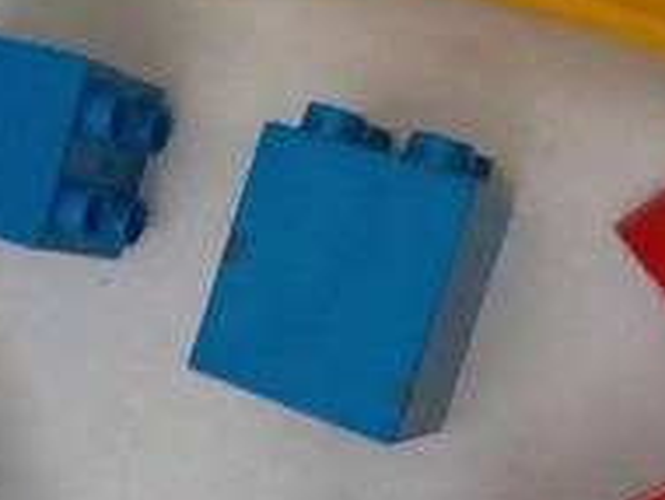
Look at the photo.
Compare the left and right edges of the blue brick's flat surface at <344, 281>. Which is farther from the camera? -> The left edge.
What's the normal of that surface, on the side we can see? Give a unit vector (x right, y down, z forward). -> (-0.26, -0.06, -0.96)
